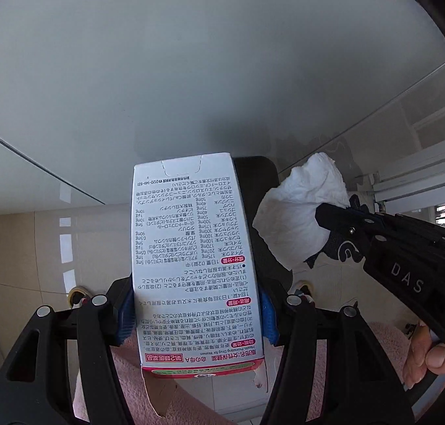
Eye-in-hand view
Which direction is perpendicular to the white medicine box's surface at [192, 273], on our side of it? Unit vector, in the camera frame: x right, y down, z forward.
(0.03, -0.36, -0.93)

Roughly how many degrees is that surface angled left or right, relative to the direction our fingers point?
left by 7°

